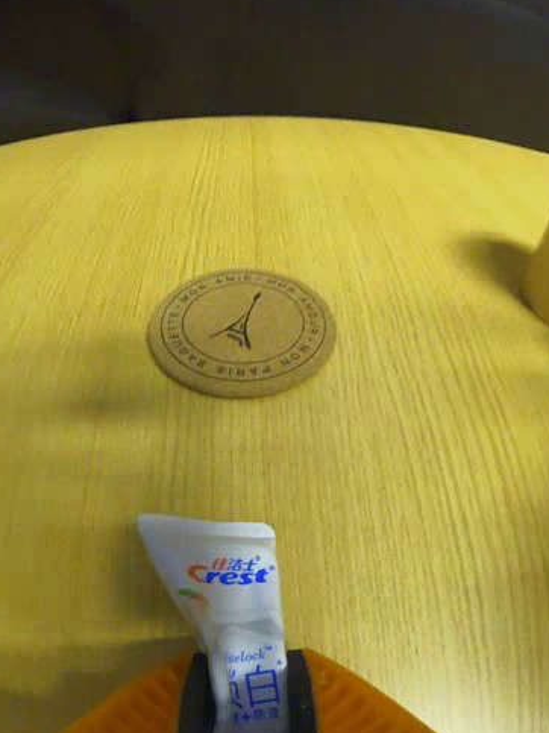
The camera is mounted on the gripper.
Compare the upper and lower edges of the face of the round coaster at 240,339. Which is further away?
upper
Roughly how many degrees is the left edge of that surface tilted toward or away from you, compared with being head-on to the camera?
0 deg
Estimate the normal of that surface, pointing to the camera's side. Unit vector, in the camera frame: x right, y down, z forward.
[0.06, -0.63, -0.78]
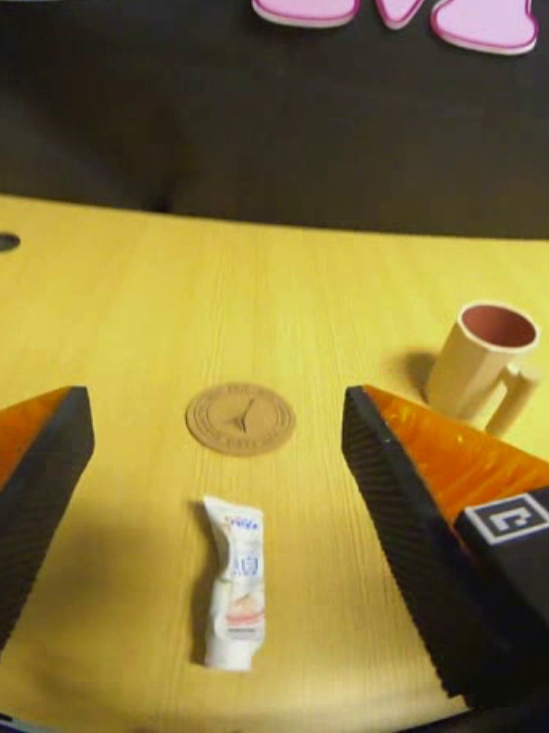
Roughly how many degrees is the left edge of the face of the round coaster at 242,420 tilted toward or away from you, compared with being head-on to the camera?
9 deg toward
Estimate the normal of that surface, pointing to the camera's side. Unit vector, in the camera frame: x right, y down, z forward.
[0.16, -0.68, -0.72]
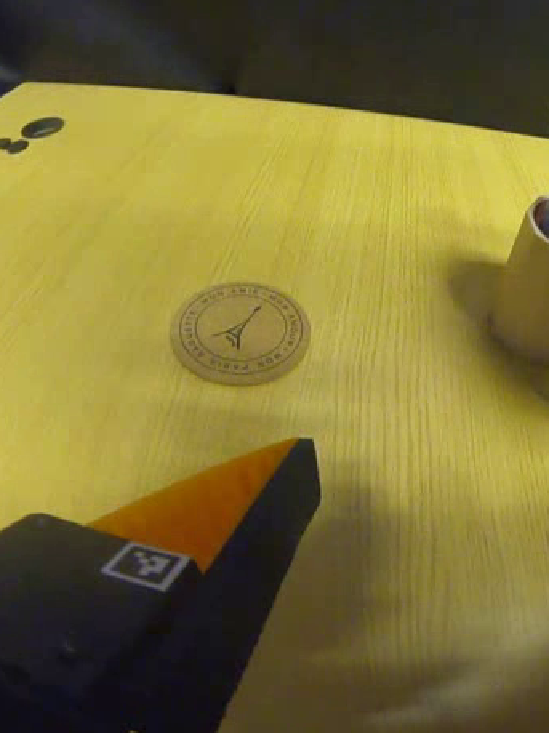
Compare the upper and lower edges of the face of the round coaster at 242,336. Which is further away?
upper
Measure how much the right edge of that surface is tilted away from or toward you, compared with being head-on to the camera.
5 deg toward
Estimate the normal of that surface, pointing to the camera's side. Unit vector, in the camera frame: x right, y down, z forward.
[-0.03, -0.54, -0.84]
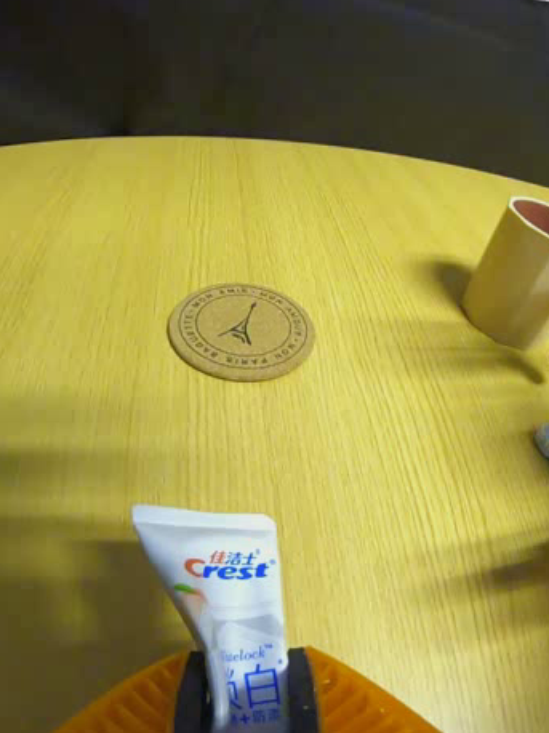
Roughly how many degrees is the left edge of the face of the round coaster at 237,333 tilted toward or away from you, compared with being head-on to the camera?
9 deg toward
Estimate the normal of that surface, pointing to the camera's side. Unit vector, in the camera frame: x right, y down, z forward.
[0.16, -0.66, -0.73]
